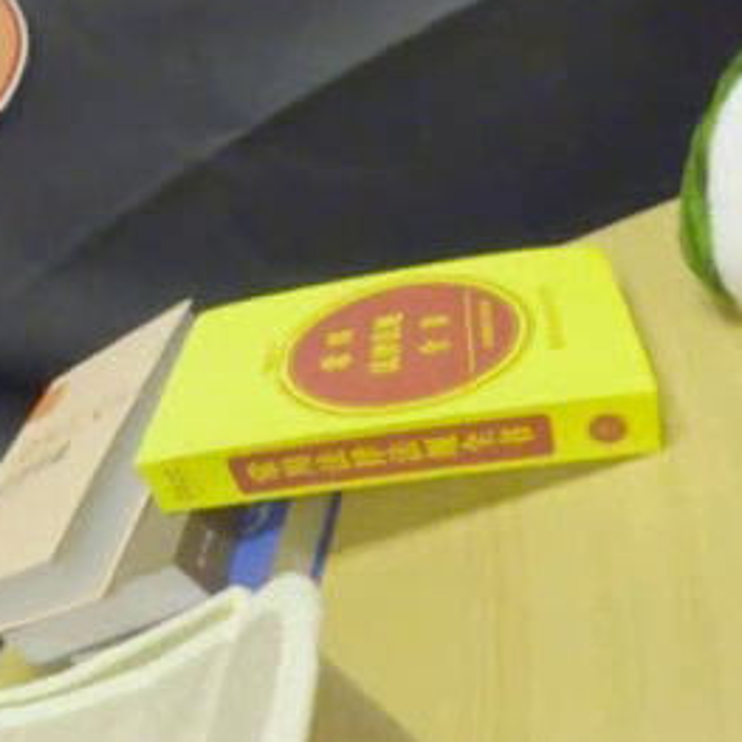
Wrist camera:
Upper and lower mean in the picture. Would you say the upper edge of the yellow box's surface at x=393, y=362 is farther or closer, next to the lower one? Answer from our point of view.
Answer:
farther
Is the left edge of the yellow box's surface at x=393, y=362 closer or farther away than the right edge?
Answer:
farther away
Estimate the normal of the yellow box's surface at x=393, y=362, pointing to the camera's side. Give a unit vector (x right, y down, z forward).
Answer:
(-0.25, -0.81, -0.53)
